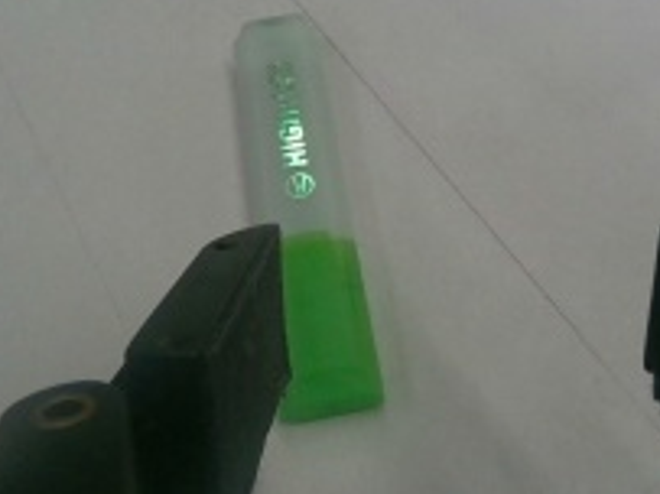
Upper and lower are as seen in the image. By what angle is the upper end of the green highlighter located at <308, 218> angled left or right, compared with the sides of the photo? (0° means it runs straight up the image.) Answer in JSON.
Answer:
{"direction": "left", "degrees": 11}
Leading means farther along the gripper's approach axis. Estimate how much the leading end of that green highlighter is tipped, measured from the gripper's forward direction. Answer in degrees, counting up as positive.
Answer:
42
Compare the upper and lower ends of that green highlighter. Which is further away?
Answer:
Upper.
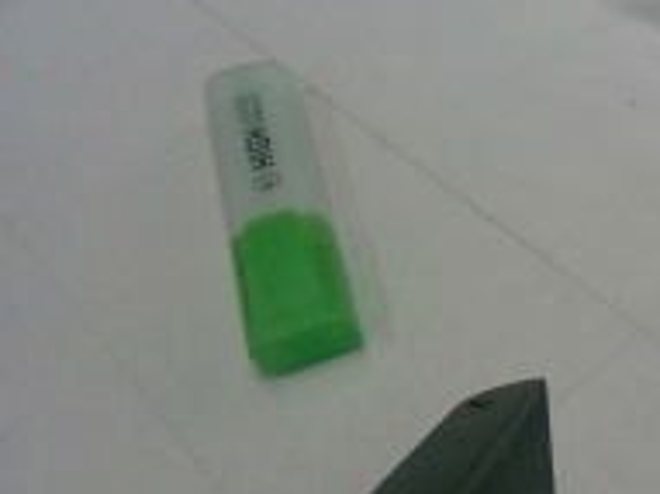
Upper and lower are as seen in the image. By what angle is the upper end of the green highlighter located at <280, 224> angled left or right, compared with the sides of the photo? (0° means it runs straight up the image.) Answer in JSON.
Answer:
{"direction": "left", "degrees": 12}
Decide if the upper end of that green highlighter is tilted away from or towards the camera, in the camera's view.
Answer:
Away.
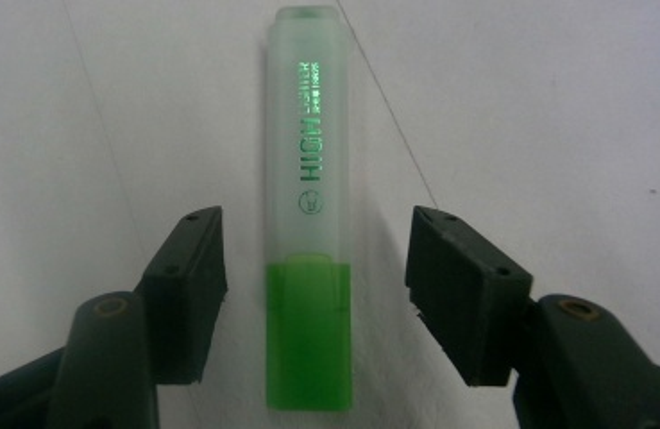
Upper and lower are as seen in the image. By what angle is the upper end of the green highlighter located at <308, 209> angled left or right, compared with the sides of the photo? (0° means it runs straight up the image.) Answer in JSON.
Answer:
{"direction": "right", "degrees": 1}
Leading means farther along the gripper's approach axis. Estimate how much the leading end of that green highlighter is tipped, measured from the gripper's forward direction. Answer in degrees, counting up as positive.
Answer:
63
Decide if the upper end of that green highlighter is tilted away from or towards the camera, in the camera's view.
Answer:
Away.
